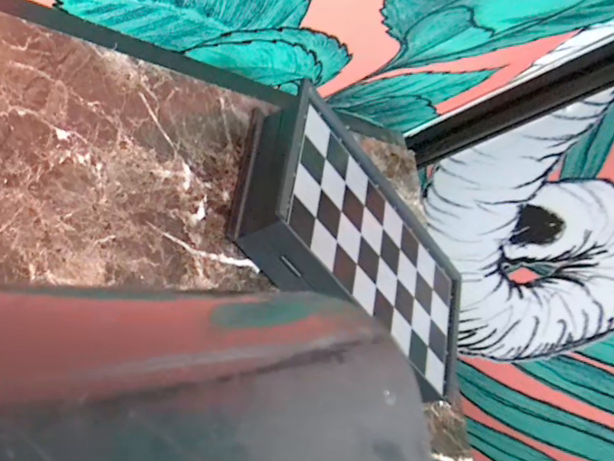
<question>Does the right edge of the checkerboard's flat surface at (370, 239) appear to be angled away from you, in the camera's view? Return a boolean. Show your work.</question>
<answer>Normal (right, down, forward): x=0.86, y=-0.31, z=-0.41
Result: true</answer>
